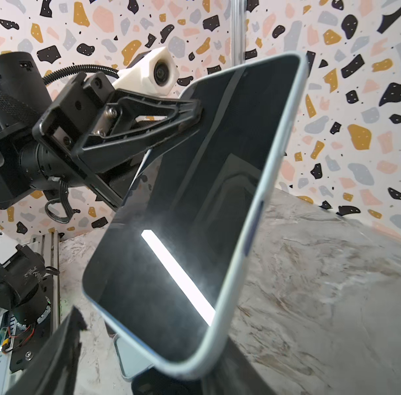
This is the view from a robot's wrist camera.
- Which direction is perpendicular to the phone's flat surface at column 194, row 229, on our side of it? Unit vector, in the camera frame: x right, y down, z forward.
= x=-0.41, y=-0.55, z=-0.72
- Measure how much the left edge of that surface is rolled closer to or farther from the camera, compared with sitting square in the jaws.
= Farther by 36°
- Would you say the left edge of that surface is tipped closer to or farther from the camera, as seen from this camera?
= Farther
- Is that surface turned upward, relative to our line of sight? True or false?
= True
